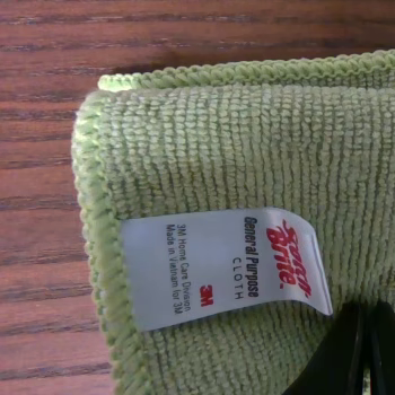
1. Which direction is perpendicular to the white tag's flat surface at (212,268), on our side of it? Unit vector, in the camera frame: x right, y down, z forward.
[-0.28, 0.05, -0.96]
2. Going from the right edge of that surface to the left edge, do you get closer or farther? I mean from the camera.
farther
